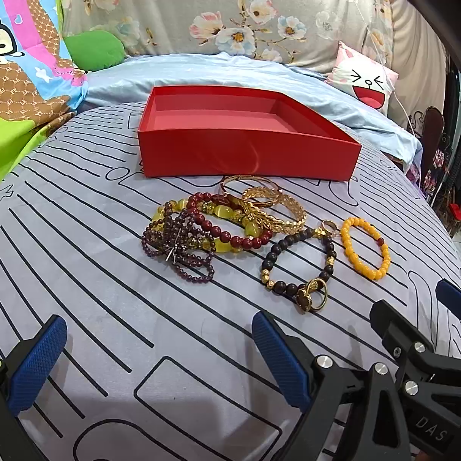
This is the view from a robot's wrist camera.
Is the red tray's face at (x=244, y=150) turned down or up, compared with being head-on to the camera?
Down
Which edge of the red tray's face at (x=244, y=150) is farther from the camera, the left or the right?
The right edge
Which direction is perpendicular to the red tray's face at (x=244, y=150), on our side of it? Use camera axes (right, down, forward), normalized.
[0.17, 0.74, -0.65]
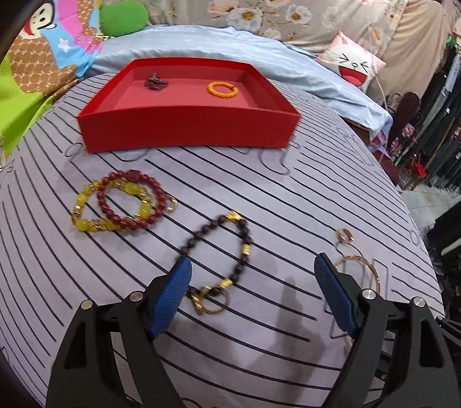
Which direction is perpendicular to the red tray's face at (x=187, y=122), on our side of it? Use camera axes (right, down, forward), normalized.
[0.18, 0.84, -0.51]
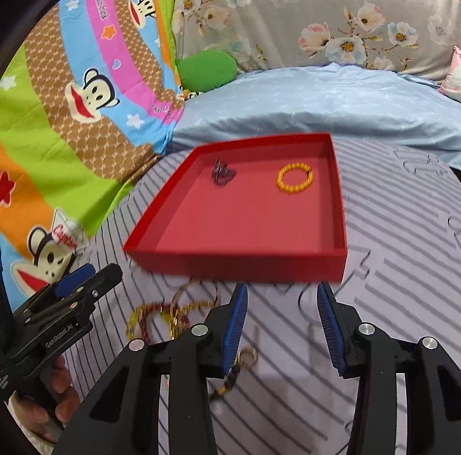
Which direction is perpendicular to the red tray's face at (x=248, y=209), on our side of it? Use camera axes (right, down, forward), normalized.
[-0.31, -0.67, -0.68]
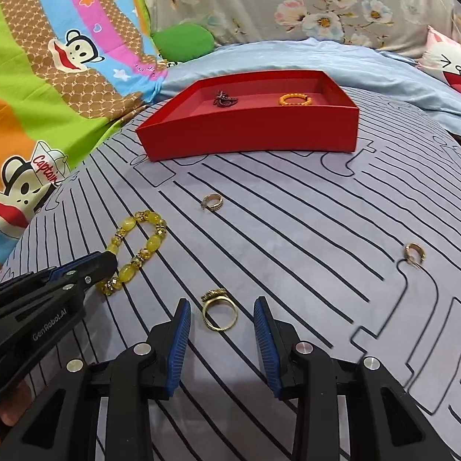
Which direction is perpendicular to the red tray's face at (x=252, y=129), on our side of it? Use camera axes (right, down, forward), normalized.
[-0.18, 0.79, -0.59]
